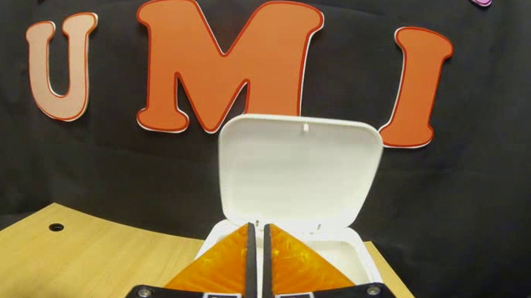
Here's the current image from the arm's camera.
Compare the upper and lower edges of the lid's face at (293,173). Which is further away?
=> Lower
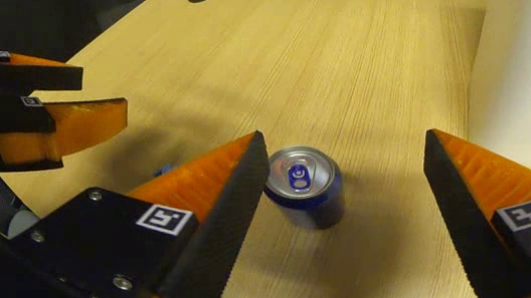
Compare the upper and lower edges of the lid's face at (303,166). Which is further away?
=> Upper
